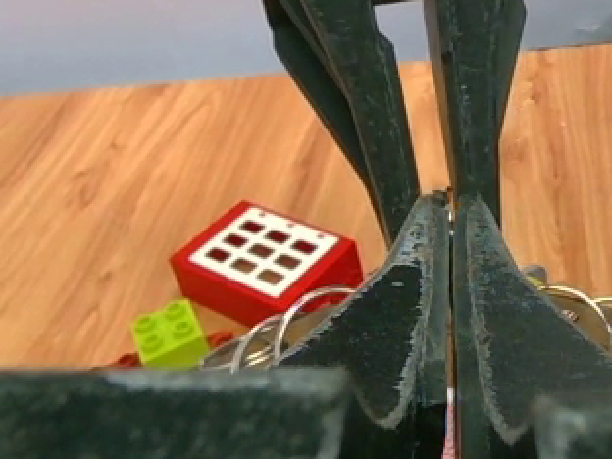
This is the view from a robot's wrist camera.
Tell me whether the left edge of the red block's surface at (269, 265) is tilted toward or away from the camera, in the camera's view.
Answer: away
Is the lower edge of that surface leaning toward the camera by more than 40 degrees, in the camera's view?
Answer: yes
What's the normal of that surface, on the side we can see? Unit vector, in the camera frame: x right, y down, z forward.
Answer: (-0.22, -0.76, -0.61)
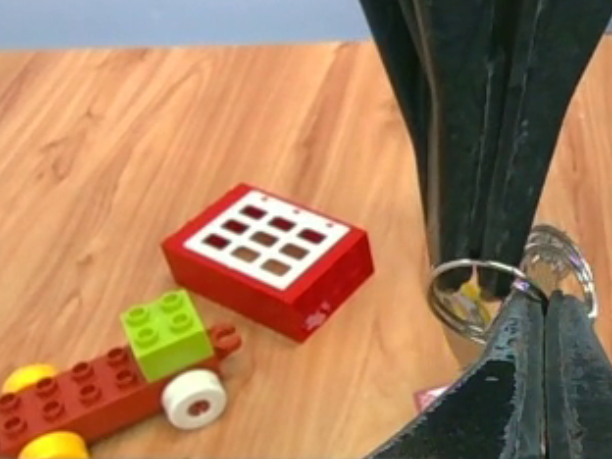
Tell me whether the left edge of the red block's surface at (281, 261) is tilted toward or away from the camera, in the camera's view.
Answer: away
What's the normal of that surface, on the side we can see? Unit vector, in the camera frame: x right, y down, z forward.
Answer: (-0.20, -0.74, -0.64)
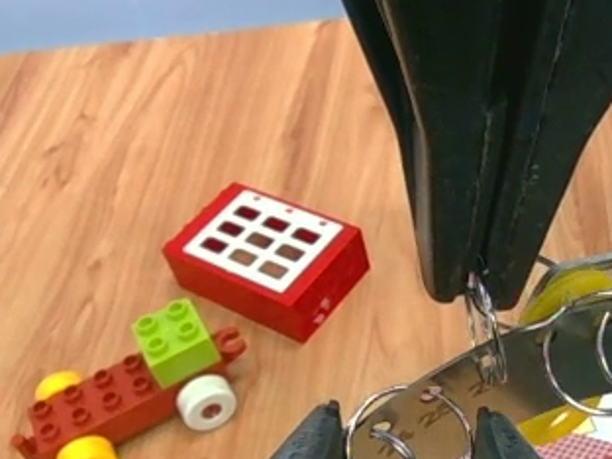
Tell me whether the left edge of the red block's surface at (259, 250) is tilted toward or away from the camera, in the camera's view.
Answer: away
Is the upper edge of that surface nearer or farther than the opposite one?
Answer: farther
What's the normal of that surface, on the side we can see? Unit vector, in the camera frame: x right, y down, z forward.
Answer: (-0.23, -0.70, -0.67)
